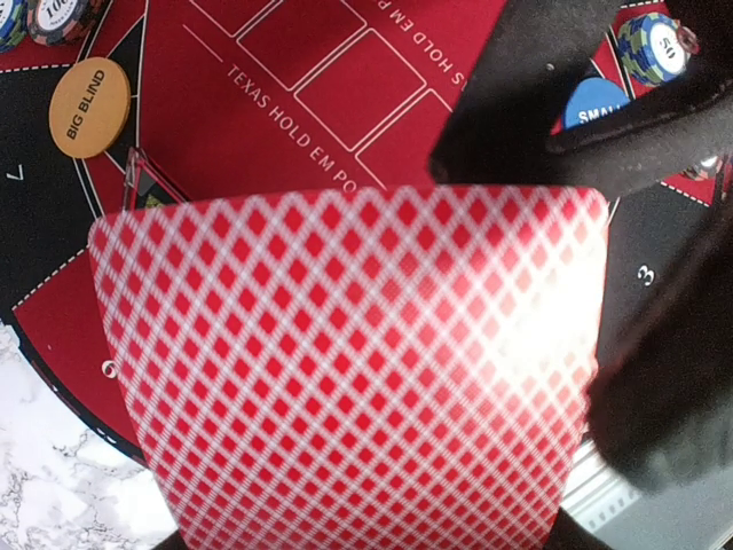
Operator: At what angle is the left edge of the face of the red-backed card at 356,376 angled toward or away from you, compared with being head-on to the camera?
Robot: Toward by 2°
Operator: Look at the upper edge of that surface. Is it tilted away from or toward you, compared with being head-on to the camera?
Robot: Toward
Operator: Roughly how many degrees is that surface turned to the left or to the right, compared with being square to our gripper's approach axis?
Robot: Right by 4°
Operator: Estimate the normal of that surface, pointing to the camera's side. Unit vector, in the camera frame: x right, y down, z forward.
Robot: [0.05, 0.22, -0.97]
